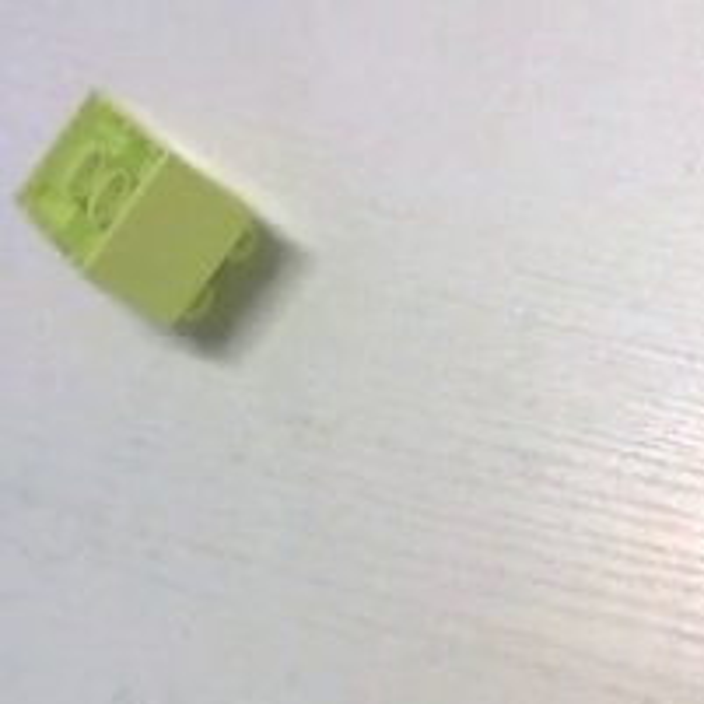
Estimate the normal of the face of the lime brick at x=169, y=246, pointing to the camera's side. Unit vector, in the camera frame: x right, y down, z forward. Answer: (0.31, 0.39, -0.87)
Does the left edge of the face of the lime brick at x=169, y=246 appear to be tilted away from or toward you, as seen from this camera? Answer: toward me
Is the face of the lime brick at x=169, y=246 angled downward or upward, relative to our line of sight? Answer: downward
